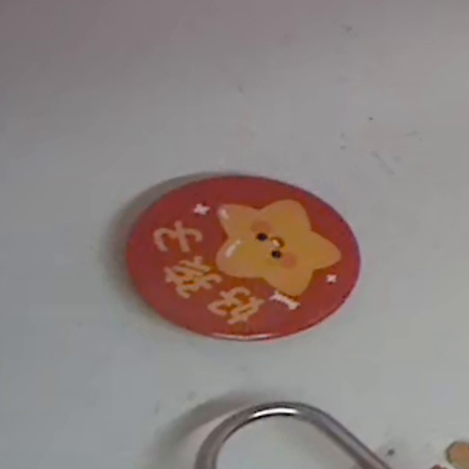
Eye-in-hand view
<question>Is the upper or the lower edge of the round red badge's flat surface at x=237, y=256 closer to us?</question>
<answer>Lower</answer>
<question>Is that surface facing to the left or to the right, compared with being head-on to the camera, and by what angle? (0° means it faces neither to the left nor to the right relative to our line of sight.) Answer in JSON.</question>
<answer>{"direction": "right", "degrees": 20}</answer>
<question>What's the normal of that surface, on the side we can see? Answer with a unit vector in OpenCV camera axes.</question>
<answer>(0.31, -0.45, -0.84)</answer>
